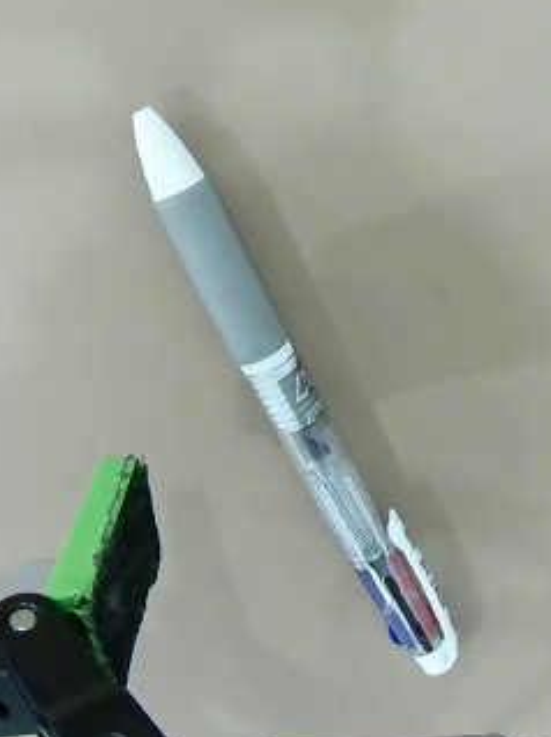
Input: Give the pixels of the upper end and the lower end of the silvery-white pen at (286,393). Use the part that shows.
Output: (136,111) and (447,670)
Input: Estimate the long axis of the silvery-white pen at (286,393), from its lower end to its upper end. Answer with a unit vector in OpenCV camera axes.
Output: [-0.45, -0.82, -0.35]
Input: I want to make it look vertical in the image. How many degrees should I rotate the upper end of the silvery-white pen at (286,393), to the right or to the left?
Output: turn it right by 29°
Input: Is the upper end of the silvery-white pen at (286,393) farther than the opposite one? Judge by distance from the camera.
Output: no
